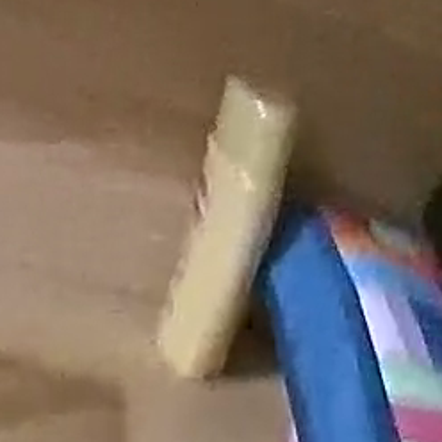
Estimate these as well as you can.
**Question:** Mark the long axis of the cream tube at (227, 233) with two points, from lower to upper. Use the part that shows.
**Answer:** (181, 375) and (266, 90)

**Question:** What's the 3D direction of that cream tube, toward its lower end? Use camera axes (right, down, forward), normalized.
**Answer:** x=-0.30, y=0.87, z=0.39

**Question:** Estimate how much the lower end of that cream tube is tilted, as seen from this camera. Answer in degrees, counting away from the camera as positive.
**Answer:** 24

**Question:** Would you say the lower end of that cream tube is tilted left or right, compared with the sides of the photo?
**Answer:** left

